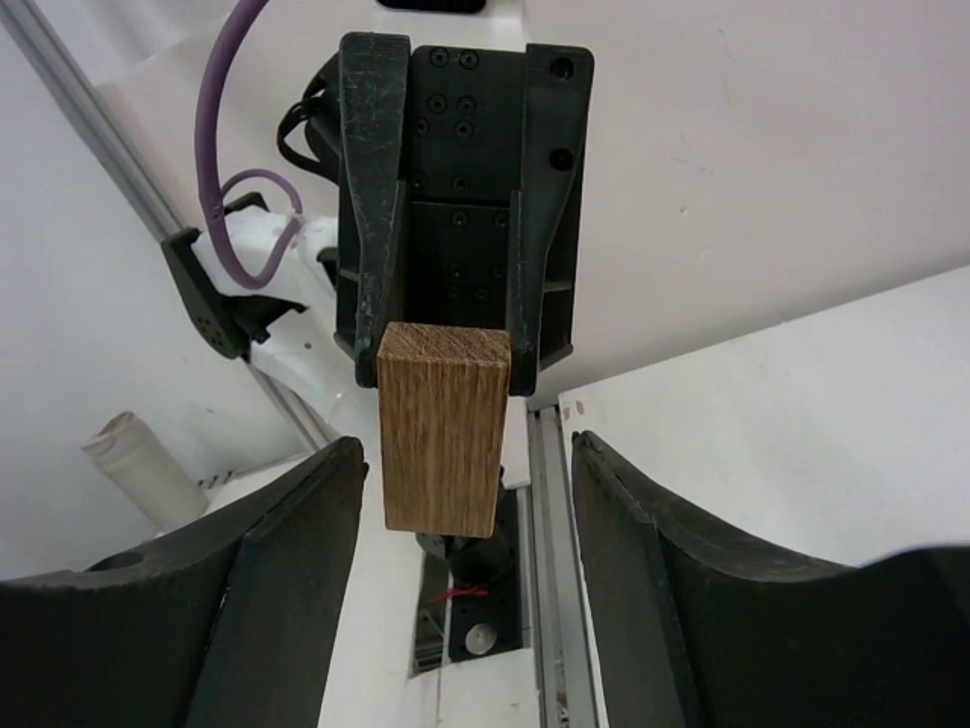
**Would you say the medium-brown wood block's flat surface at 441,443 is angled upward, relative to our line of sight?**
No

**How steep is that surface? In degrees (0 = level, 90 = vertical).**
87°

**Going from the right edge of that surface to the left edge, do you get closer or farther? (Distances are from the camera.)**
Farther

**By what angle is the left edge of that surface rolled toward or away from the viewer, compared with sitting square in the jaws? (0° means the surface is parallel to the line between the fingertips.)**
Away by 5°

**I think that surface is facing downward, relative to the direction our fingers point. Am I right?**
No

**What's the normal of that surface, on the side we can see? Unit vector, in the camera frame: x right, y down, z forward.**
x=-0.09, y=0.50, z=-0.86

